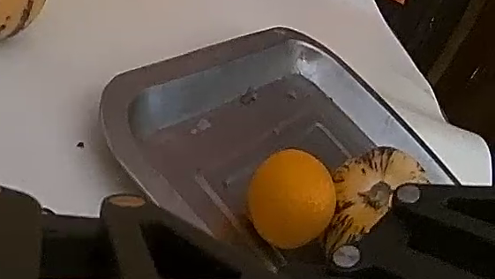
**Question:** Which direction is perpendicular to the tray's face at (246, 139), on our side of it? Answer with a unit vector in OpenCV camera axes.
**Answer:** [0.54, -0.68, -0.49]

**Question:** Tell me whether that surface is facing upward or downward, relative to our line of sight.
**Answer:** Up.

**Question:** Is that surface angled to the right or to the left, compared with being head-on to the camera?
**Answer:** Right.

